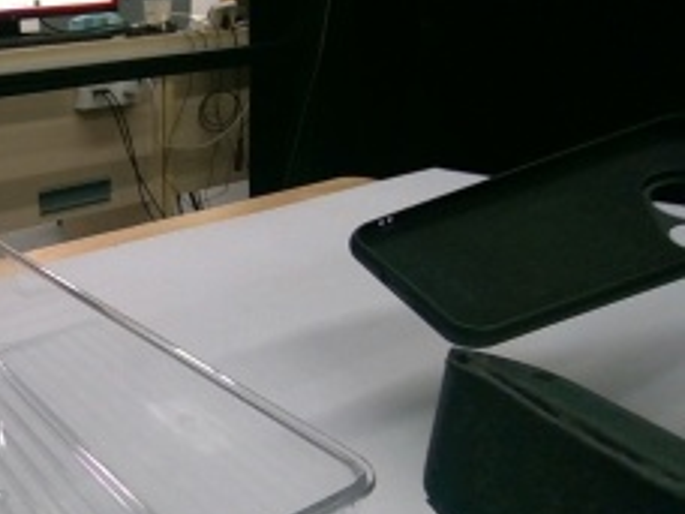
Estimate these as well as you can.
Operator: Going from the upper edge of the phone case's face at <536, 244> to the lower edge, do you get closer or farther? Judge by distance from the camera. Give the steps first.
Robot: Normal (right, down, forward): (0.13, -0.73, -0.68)
Result: closer
